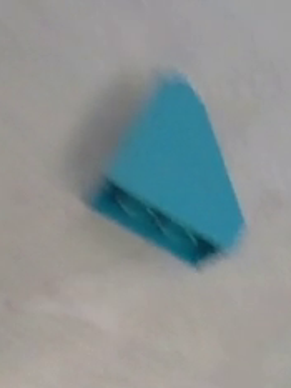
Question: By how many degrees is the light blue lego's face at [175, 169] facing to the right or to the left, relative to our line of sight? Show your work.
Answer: Normal (right, down, forward): [0.28, -0.31, -0.91]
Result: 20° right

